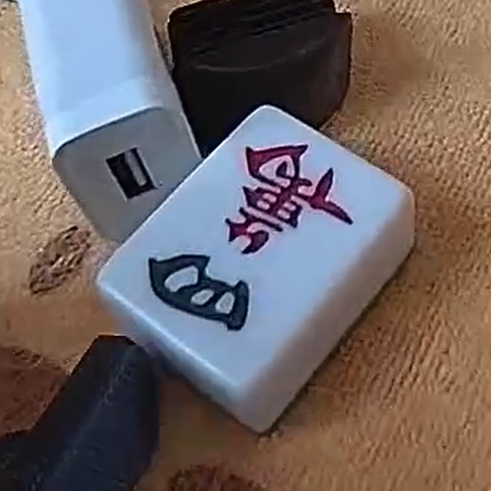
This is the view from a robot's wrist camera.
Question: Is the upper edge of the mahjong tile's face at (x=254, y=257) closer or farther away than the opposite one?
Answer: Farther away

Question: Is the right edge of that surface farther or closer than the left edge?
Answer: Closer

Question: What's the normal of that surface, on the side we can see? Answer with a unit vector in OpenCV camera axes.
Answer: (-0.14, -0.47, -0.87)

